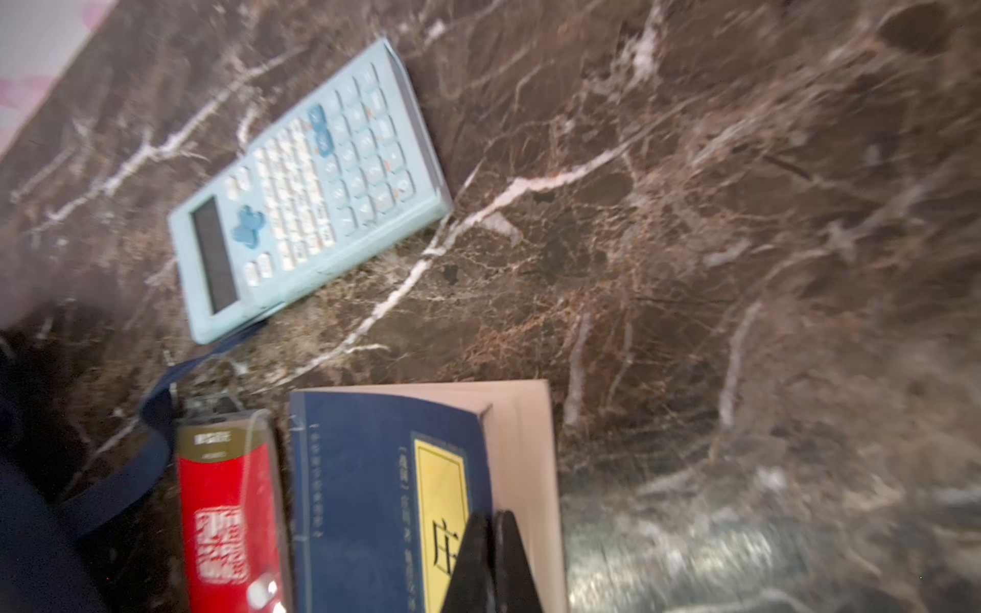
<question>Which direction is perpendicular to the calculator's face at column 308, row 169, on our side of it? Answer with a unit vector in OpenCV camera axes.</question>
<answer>[-0.32, -0.03, -0.95]</answer>
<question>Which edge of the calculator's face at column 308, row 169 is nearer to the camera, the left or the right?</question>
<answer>The right edge.</answer>
